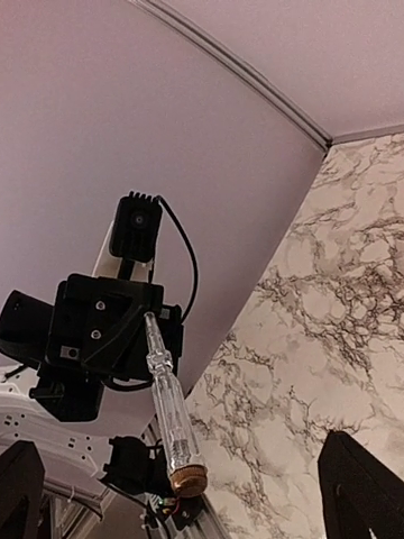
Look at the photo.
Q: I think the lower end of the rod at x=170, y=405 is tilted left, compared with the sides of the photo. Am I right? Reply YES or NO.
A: NO
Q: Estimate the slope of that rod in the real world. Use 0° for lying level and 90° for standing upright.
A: 5°
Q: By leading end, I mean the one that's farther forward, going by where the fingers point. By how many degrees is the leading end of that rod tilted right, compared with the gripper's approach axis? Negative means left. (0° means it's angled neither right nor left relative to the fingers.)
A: -10
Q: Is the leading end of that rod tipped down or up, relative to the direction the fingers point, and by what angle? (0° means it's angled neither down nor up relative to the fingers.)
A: Down by 1°
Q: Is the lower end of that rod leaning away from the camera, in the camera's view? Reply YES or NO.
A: NO
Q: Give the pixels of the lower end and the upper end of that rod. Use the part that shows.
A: x=194, y=497 and x=147, y=312
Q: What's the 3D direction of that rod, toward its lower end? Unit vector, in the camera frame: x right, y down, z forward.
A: [0.25, 0.43, -0.87]
